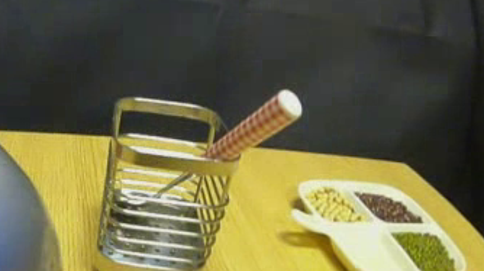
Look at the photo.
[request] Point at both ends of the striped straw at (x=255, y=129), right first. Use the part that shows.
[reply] (x=298, y=99) and (x=209, y=158)
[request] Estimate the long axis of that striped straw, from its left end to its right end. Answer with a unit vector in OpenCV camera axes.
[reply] x=0.56, y=-0.40, z=-0.73
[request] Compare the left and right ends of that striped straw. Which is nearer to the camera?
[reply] The right end.
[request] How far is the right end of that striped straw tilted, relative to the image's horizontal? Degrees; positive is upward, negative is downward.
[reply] 34
